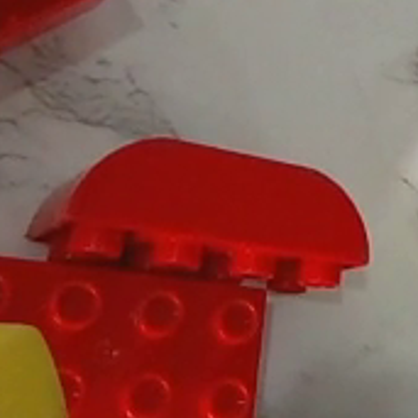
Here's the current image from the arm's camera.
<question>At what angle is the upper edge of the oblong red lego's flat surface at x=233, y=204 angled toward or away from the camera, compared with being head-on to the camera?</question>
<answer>Away from the camera by 7°</answer>
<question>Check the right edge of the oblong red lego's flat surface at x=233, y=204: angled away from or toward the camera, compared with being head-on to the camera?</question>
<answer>Away from the camera</answer>
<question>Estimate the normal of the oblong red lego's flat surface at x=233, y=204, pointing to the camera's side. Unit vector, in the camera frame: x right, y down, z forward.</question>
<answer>[0.36, -0.12, -0.93]</answer>
